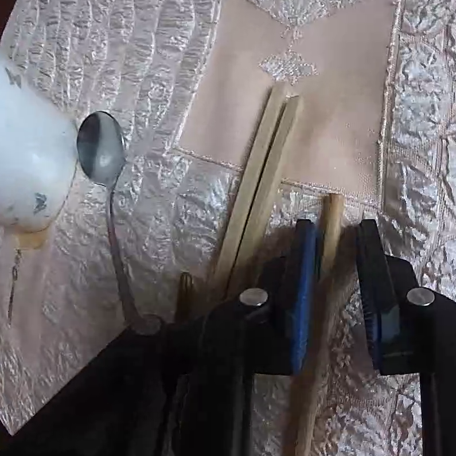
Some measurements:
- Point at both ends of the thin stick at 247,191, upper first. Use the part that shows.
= 283,82 and 215,300
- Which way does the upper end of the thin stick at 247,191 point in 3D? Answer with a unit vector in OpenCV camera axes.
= [0.30, -0.95, -0.02]
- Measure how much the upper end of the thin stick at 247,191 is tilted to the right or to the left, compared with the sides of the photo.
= To the right by 17 deg
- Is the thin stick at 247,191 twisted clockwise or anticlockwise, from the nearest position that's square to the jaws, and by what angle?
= Clockwise by 17 deg
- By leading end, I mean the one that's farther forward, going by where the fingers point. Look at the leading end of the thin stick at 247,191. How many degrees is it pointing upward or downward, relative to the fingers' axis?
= Upward by 57 deg
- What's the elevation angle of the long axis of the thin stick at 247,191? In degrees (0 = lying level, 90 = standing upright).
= 1 deg
